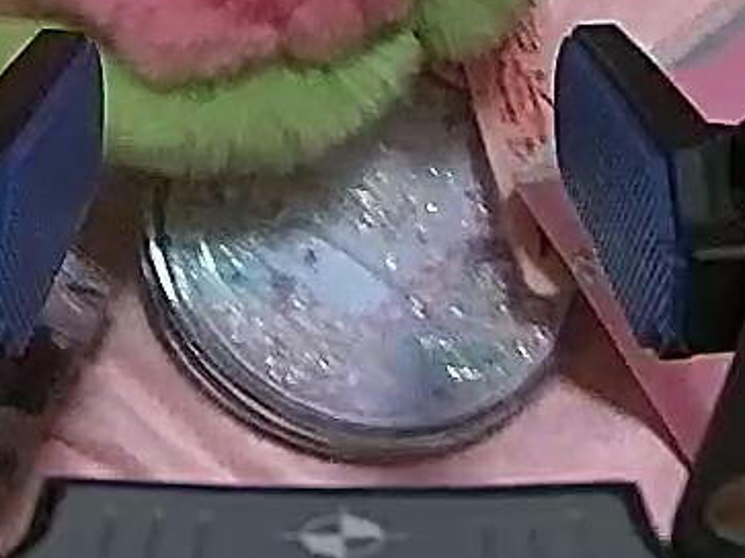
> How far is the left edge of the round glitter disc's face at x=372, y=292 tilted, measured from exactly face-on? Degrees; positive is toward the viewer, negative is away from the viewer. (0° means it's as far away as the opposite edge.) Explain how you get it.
Normal (right, down, forward): [0.30, -0.18, -0.94]
Result: 18
